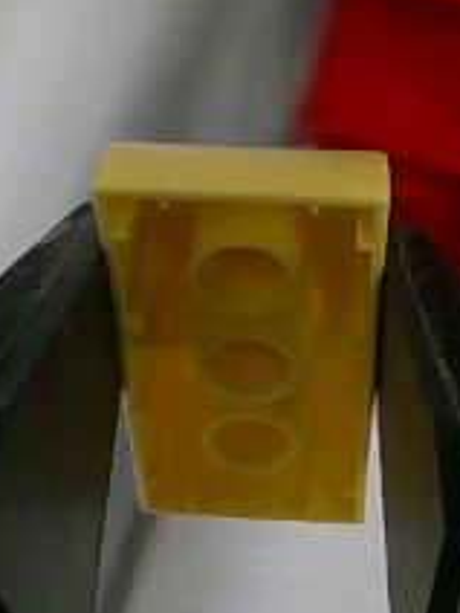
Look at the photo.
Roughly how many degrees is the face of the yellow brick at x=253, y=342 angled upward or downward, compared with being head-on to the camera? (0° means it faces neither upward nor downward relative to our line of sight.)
45° down
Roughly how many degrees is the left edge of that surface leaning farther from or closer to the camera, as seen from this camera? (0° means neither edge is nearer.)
7° farther
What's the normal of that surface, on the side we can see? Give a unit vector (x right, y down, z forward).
x=-0.10, y=0.68, z=-0.73
